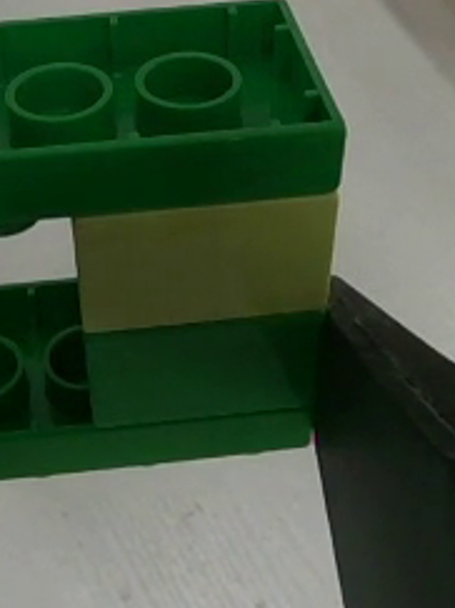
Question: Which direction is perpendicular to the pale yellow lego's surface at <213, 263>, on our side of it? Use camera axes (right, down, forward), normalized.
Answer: (0.16, 0.64, -0.75)

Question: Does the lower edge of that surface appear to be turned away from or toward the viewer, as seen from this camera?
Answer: Away

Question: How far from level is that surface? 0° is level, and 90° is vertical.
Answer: 45 degrees

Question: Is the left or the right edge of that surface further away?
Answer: Right

